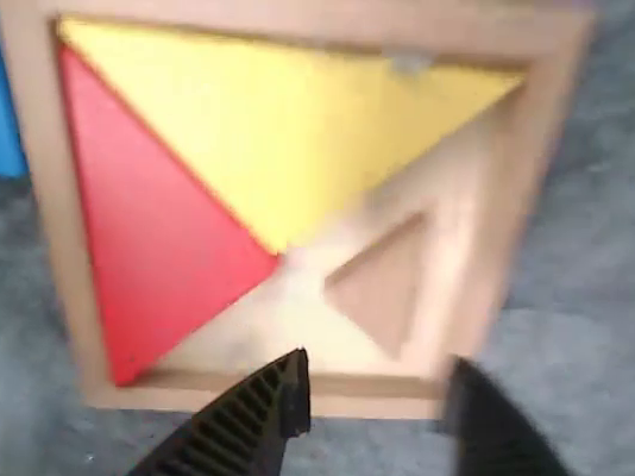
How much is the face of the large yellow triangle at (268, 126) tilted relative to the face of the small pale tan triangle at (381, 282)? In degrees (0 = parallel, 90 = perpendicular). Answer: 5°
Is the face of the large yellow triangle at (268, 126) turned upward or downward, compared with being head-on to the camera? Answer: Down
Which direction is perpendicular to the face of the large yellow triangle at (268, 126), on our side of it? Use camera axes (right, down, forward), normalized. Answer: x=-0.04, y=0.45, z=-0.89
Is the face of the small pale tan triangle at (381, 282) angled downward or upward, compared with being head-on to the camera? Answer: Down
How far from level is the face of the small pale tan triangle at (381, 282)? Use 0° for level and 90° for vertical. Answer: 6°
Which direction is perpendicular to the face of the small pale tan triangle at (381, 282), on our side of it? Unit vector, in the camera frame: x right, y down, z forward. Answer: x=-0.11, y=0.40, z=-0.91
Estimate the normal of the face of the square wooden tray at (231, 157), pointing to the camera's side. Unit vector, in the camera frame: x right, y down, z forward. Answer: x=-0.03, y=0.46, z=-0.89
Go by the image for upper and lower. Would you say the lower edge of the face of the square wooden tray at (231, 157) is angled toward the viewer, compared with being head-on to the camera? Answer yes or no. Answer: No
